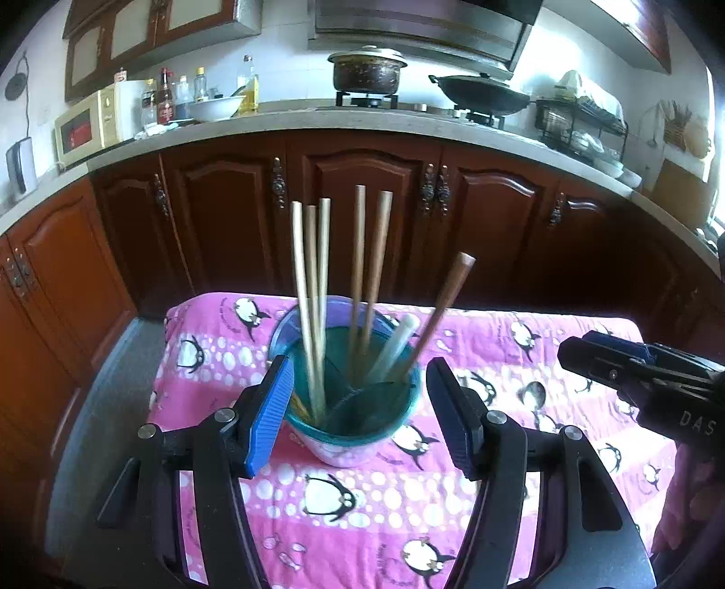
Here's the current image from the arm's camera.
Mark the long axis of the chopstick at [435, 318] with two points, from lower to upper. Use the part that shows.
[399, 379] and [468, 254]
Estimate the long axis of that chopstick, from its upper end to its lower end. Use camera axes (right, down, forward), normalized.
(-0.42, 0.88, 0.24)
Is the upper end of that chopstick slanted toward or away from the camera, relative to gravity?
away
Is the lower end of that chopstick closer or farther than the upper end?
farther
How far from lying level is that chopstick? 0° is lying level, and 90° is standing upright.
58 degrees
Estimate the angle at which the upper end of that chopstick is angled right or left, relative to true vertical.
13 degrees right
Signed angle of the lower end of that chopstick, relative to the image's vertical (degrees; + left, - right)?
29
